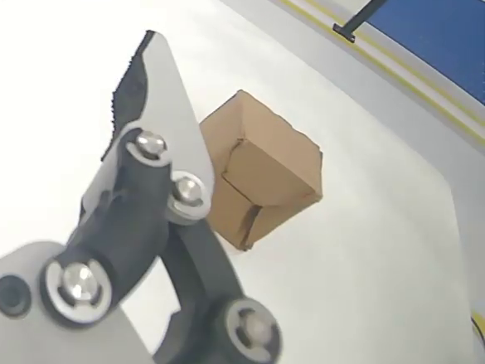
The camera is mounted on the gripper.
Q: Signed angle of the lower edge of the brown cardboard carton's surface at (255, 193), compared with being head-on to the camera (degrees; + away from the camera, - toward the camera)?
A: 35
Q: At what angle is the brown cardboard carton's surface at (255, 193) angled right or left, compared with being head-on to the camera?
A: 6 degrees left
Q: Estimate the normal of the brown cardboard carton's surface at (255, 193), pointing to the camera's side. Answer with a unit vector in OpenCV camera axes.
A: [-0.09, 0.55, -0.83]
